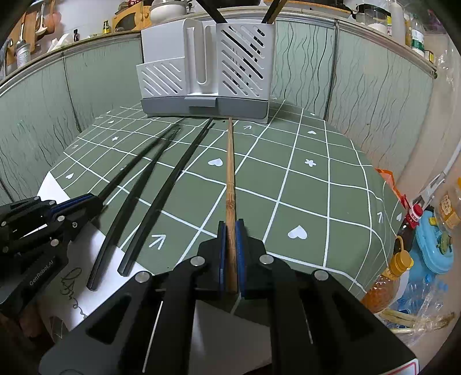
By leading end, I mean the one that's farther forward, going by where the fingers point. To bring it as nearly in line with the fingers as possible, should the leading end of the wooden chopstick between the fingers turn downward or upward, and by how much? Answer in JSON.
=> {"turn": "down", "degrees": 27}
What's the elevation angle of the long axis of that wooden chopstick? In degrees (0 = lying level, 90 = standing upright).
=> 2 deg
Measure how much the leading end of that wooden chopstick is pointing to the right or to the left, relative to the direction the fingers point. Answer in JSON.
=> {"direction": "none", "degrees": 0}
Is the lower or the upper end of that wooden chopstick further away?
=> the upper end
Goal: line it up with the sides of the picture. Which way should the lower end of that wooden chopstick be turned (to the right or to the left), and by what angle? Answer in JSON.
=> {"turn": "none", "degrees": 0}
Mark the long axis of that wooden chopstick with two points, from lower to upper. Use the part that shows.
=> (231, 292) and (230, 117)
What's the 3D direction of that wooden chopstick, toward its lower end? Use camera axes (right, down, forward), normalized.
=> [0.00, 0.67, -0.74]
